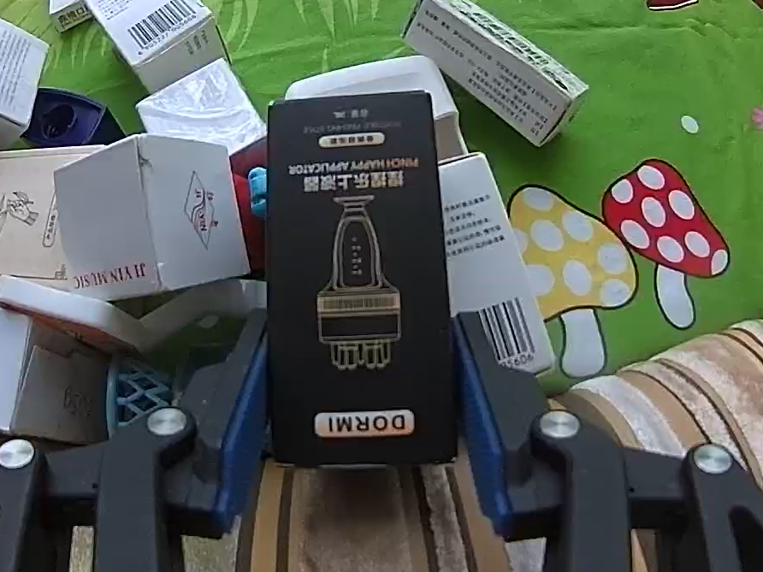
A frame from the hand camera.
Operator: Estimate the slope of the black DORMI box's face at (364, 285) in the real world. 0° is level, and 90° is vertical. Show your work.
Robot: Normal (right, down, forward): x=0.01, y=-0.13, z=-0.99
Up: x=0.00, y=-0.27, z=-0.96
Result: 8°
